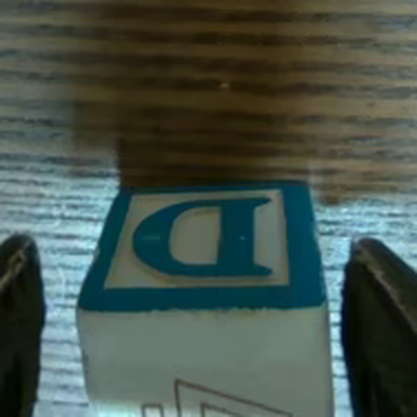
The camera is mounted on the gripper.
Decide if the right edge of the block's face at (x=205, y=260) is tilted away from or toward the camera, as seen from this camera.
Toward.

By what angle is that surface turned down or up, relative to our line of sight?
Up by 57°.

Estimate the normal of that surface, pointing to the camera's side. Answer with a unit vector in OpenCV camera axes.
(-0.08, -0.87, -0.49)

